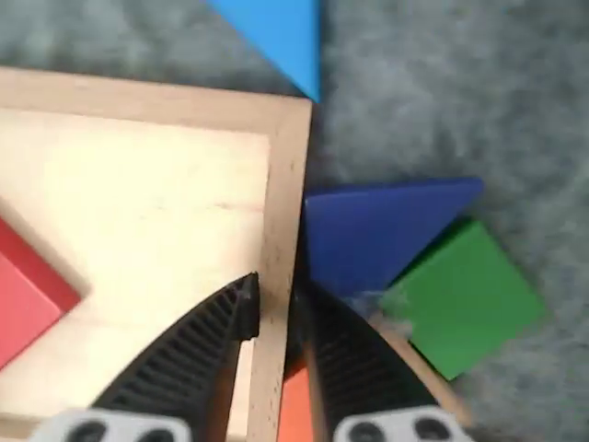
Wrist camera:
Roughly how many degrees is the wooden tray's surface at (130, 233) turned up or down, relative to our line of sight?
21 degrees down
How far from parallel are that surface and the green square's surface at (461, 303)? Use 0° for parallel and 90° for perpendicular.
2 degrees
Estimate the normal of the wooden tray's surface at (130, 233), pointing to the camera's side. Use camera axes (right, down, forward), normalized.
x=-0.05, y=0.31, z=-0.95
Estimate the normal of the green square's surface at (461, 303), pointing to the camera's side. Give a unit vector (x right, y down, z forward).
x=-0.08, y=0.29, z=-0.95
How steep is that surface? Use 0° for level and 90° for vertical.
2 degrees
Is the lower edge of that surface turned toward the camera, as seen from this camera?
no
